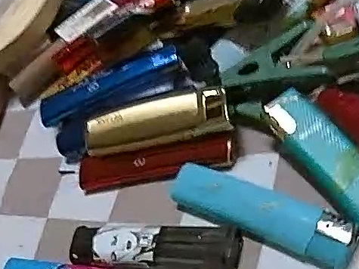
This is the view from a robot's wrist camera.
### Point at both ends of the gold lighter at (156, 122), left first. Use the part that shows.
(84, 140) and (229, 107)

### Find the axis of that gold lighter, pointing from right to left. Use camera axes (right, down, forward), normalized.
x=-0.90, y=0.19, z=0.38

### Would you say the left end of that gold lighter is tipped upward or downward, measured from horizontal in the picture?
Down

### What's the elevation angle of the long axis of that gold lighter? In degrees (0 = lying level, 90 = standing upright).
3°

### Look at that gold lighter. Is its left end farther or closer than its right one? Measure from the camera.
Farther

